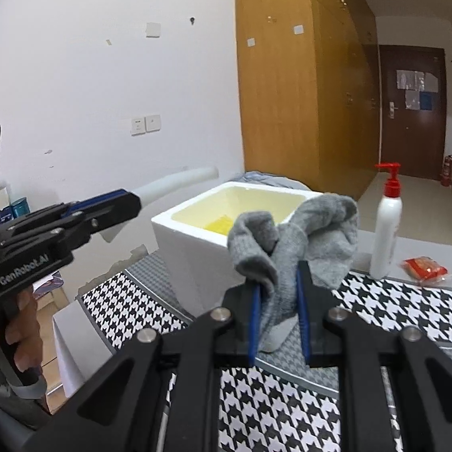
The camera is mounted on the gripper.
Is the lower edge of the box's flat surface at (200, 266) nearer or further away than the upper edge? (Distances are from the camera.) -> further away
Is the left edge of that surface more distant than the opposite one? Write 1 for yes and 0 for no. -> 1
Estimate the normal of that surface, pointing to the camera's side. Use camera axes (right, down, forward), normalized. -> x=-0.63, y=0.42, z=-0.66
